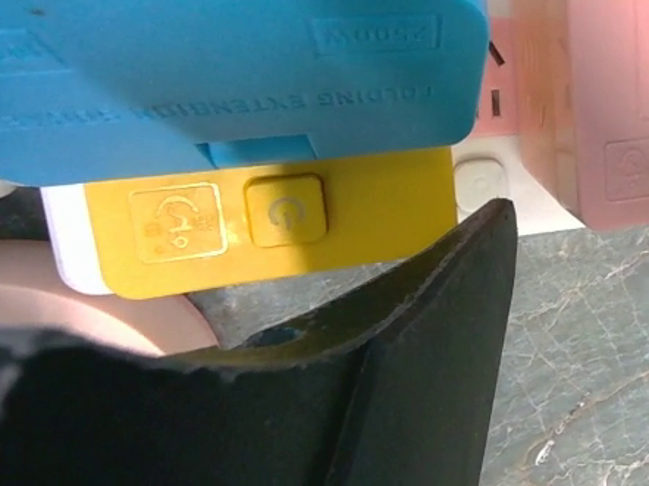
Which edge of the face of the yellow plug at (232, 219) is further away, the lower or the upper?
the lower edge
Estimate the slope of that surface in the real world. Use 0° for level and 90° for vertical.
3°
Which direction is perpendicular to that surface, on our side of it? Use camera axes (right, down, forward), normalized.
(-0.06, 0.38, -0.92)
